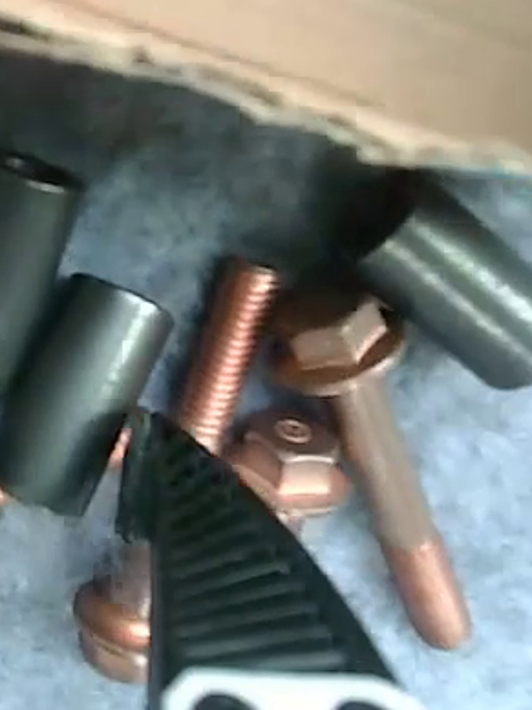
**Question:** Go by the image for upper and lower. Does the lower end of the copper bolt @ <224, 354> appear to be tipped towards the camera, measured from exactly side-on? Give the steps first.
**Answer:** Ends: lower <193, 445>; upper <256, 263>
Axis, upper to lower (right, down, forward): [-0.33, 0.92, 0.20]
Result: No.

